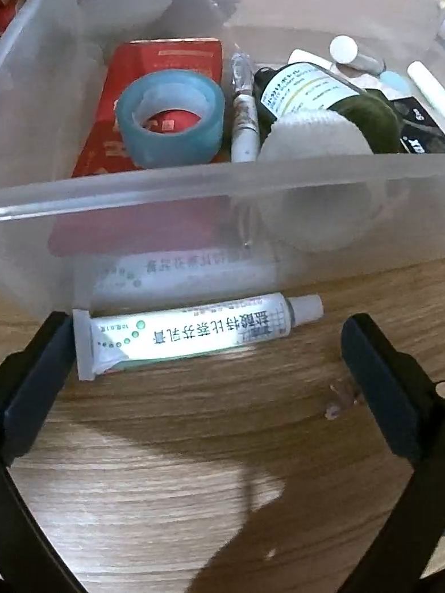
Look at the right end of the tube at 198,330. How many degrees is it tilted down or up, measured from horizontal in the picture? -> 10° up
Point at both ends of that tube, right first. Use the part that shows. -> 322,303 and 73,348
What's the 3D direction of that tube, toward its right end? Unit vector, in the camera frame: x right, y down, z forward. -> (0.98, -0.18, 0.10)
